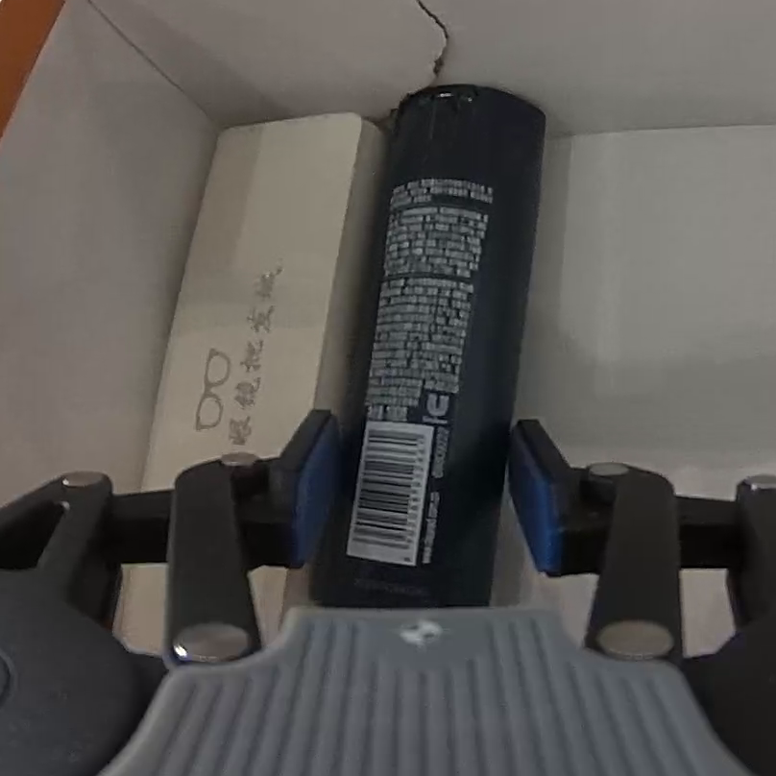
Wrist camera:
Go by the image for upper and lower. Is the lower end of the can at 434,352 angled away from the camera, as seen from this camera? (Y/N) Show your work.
Ends: lower 399,618; upper 468,83
Axis, upper to lower (right, down, forward): (-0.14, 0.97, -0.20)
Result: N
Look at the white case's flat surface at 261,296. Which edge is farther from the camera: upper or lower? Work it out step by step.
Normal (right, down, forward): (-0.40, -0.22, -0.89)
Result: the upper edge
